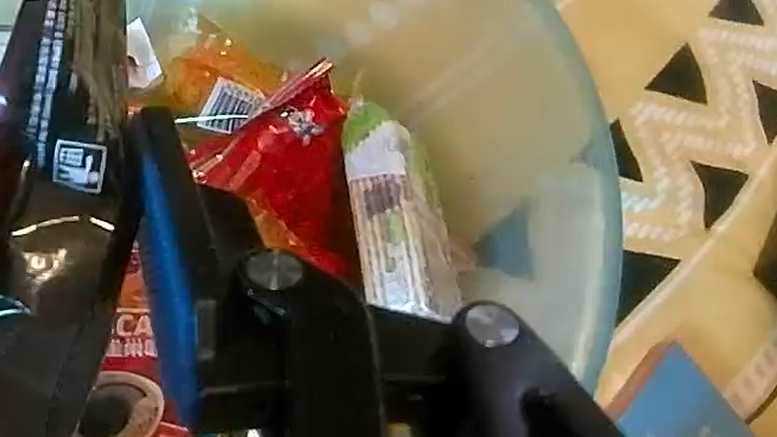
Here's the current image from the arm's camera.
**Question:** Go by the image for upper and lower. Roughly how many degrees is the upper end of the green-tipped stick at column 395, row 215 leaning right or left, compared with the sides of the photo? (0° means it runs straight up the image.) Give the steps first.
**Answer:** Ends: upper column 362, row 103; lower column 423, row 327
Result: 15° left

